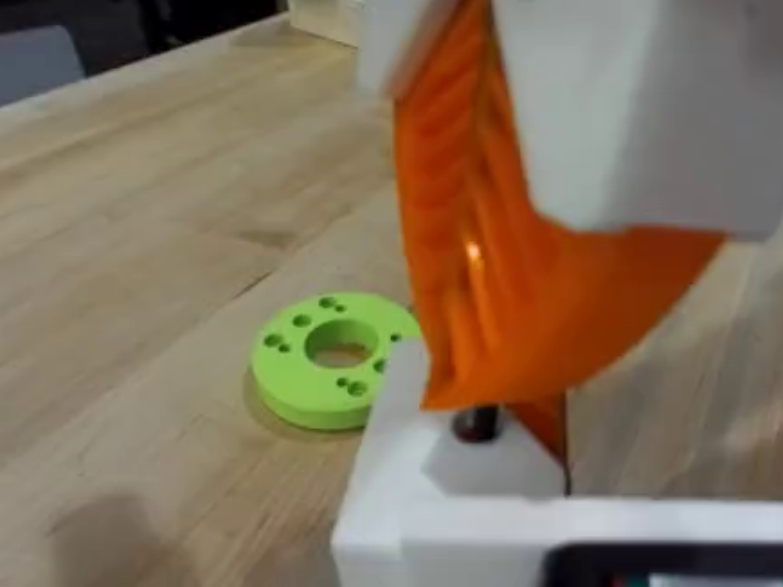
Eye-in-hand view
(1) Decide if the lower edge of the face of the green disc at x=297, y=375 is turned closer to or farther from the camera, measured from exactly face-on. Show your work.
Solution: Normal (right, down, forward): (-0.03, -0.75, -0.66)
Result: closer to the camera
